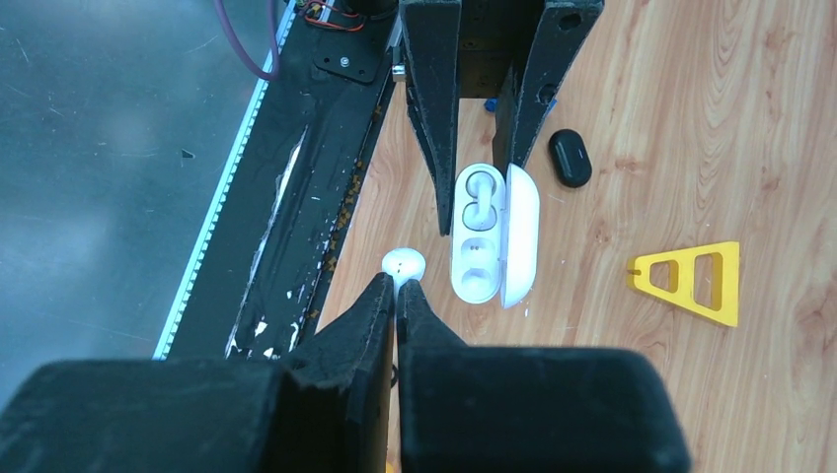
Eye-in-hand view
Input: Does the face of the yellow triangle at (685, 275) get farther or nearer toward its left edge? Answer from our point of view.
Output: Nearer.
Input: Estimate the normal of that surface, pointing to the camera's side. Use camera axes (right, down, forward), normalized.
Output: x=0.10, y=-0.10, z=-0.99
